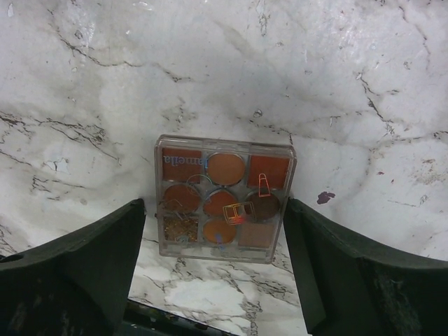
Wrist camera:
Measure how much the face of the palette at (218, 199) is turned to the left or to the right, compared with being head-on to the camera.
left by 3 degrees
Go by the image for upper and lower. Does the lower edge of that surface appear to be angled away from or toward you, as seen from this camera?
away
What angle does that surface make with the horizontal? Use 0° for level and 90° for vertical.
0 degrees
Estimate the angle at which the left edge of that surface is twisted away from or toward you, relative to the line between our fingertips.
away by 1 degree
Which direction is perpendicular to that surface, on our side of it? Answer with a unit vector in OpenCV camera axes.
[-0.02, 0.49, -0.87]
